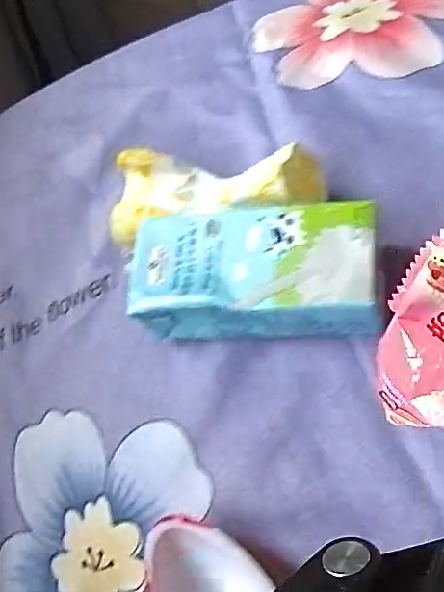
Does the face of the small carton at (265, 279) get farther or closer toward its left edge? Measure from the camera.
Farther
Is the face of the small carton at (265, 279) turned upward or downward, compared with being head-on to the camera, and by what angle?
25 degrees up
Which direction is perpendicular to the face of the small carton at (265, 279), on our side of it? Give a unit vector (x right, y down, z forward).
x=-0.38, y=-0.38, z=-0.85
